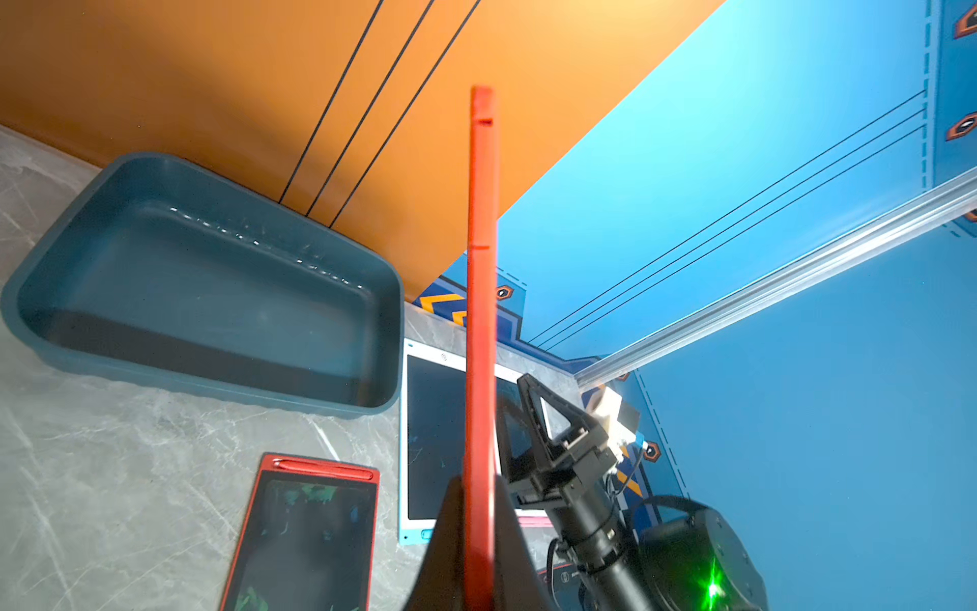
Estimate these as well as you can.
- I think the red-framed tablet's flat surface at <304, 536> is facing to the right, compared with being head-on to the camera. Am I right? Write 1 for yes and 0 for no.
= 1
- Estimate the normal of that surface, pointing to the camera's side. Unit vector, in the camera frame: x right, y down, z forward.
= x=0.69, y=-0.49, z=-0.53
